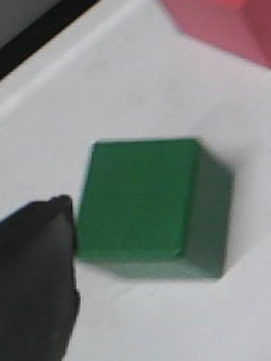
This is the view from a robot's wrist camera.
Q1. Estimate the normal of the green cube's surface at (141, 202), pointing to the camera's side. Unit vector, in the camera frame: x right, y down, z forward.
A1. [-0.43, -0.29, -0.85]

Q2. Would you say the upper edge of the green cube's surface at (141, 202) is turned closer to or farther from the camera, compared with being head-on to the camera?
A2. Farther from the camera

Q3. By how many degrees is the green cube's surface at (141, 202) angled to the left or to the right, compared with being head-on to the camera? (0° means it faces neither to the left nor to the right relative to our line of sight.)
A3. To the left by 26 deg

